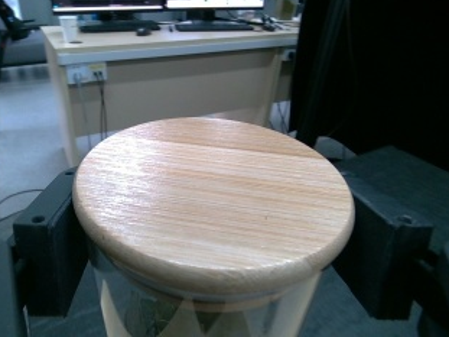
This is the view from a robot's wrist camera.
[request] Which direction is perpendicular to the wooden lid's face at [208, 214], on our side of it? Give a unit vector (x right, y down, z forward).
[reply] (0.11, -0.82, -0.57)
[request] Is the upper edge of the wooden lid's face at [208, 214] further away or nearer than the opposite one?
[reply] further away
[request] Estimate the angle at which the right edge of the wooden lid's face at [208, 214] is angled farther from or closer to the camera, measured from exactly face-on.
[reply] farther by 8 deg
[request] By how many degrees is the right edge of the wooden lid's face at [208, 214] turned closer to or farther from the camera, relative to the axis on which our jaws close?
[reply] farther by 1 deg
